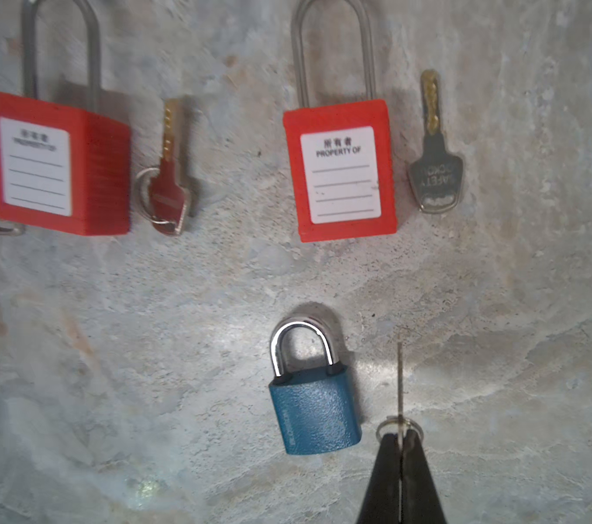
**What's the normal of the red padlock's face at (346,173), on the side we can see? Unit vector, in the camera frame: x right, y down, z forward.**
[-0.35, 0.14, -0.93]

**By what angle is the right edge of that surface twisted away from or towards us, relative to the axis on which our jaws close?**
Towards us by 3 degrees

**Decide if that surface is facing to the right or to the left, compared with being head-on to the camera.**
To the left

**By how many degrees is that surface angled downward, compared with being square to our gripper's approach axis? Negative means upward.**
-15

